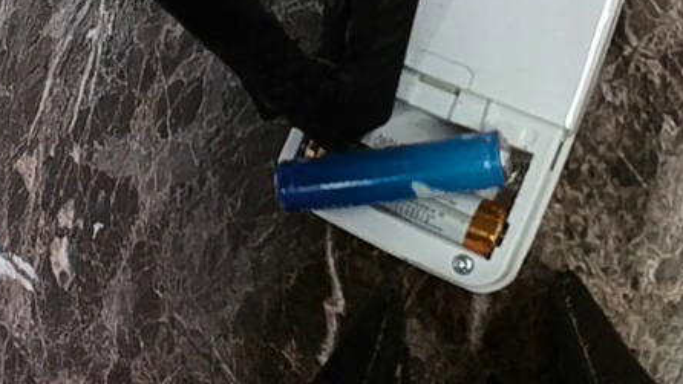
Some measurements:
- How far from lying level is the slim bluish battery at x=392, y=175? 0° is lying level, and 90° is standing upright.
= 3°
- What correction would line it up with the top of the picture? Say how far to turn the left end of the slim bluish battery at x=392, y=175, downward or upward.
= turn it 7° up
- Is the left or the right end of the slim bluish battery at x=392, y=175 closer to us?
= right
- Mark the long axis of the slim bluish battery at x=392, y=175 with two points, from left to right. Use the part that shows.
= x=275, y=187 and x=508, y=157
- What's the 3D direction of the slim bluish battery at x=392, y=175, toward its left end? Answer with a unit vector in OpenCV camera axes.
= x=-0.89, y=0.10, z=0.44
